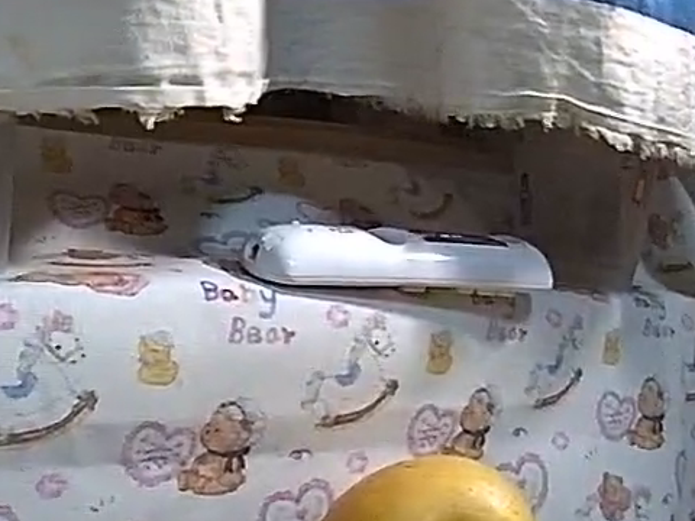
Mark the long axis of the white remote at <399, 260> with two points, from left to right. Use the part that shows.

<245, 254> and <552, 269>

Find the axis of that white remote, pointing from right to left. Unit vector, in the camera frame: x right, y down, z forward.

(-0.89, -0.02, -0.46)

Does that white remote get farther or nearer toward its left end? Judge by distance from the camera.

nearer

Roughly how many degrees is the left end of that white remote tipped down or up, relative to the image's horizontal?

up by 3°

